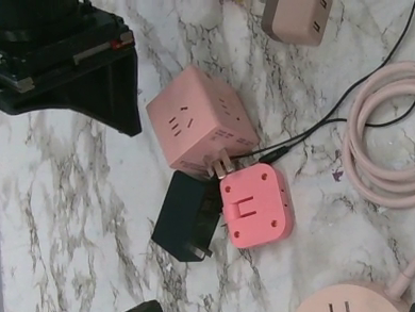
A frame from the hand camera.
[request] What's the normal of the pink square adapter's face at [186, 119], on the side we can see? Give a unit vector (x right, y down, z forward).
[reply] (-0.63, -0.17, -0.75)
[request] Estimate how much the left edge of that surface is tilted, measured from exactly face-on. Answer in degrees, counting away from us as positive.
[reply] 43
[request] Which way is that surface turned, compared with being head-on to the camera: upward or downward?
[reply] Upward
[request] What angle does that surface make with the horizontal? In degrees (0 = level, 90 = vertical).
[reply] 1°
